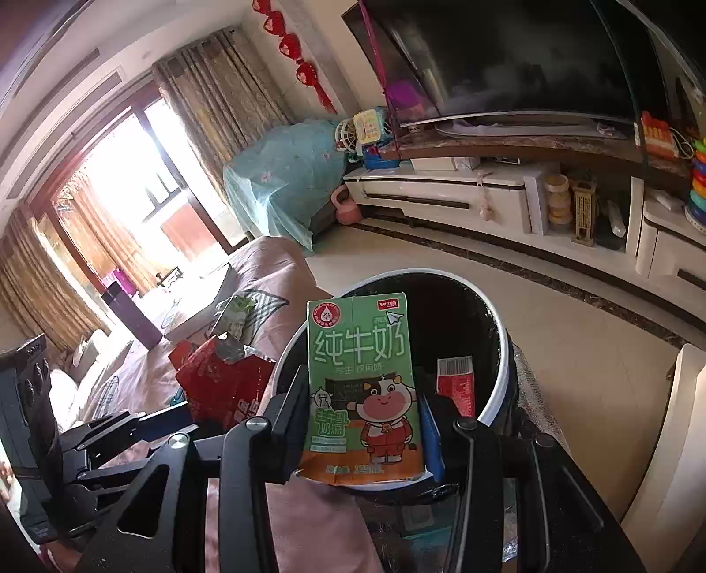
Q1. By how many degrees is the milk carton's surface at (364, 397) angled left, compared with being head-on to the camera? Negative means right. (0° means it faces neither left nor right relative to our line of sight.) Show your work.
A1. Normal (right, down, forward): [-0.14, -0.62, -0.77]
Result: 6

